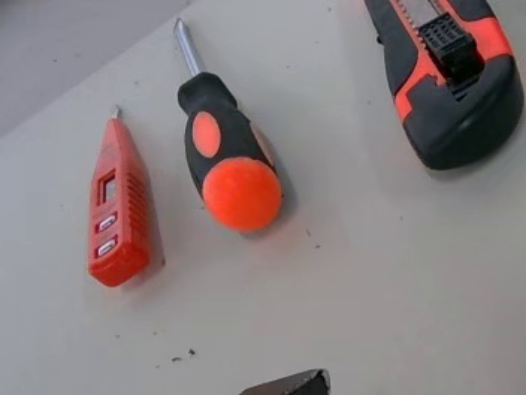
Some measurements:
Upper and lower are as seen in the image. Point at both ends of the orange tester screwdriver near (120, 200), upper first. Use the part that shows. (121, 107) and (120, 287)
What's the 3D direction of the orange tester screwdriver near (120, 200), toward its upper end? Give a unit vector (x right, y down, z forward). (-0.11, -0.55, 0.83)
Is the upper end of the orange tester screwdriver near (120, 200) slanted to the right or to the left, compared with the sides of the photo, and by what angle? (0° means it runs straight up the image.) 0°.
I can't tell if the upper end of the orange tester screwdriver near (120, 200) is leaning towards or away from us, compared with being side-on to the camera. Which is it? Away.
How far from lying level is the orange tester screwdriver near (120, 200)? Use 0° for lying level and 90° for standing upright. 1°.
